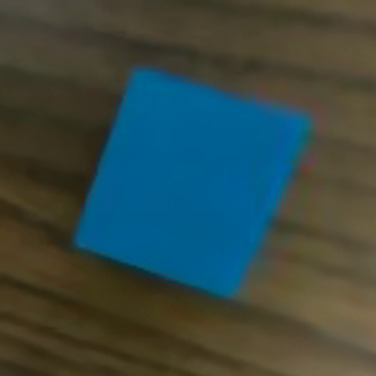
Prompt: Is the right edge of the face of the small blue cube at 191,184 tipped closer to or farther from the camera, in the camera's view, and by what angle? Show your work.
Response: Normal (right, down, forward): x=0.15, y=-0.10, z=-0.98
Result: farther from the camera by 9°

